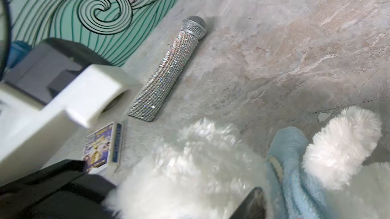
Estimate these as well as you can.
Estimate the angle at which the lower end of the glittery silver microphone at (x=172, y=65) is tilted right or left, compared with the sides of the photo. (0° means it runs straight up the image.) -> 31° left
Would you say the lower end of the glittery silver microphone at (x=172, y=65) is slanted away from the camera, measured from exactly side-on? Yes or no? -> No
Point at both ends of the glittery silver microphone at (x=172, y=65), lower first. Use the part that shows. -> (x=139, y=119) and (x=201, y=17)
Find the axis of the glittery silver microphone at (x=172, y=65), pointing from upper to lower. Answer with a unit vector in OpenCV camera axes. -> [-0.40, 0.91, -0.14]
